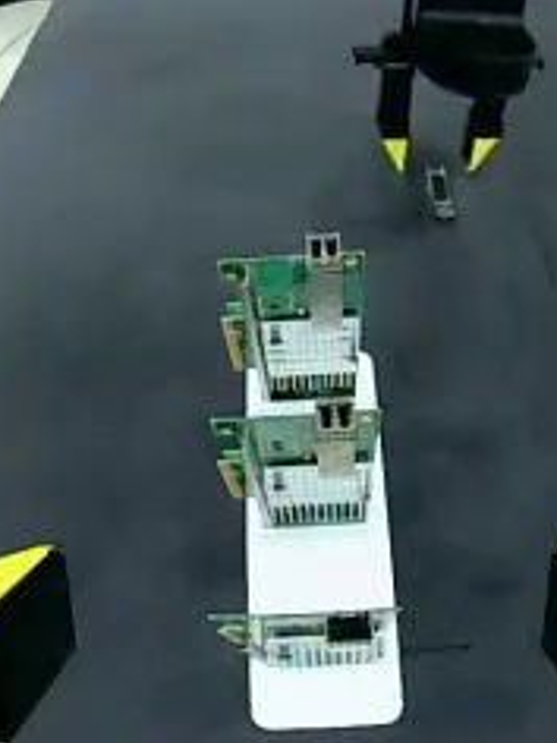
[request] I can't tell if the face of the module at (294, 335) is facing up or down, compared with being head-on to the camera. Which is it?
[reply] down
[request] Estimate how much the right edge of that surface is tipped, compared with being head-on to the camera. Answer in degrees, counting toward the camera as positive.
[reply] -2
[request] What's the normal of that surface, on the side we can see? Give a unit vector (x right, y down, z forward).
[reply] x=0.01, y=0.87, z=-0.48
